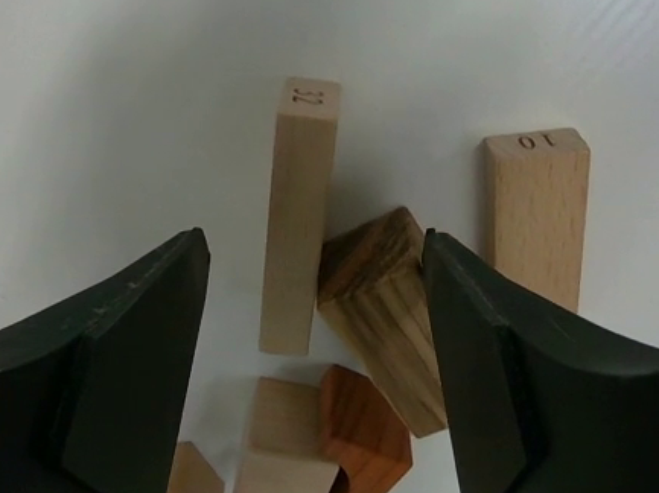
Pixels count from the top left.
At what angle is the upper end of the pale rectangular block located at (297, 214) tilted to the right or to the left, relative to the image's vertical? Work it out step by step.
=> Ends: upper (315, 80); lower (280, 353)
Result: Right by 7°
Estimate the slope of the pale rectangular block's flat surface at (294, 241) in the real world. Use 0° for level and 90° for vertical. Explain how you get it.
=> Normal (right, down, forward): (-0.04, 0.54, -0.84)
Up: (-0.03, 0.58, -0.81)
Result: 3°
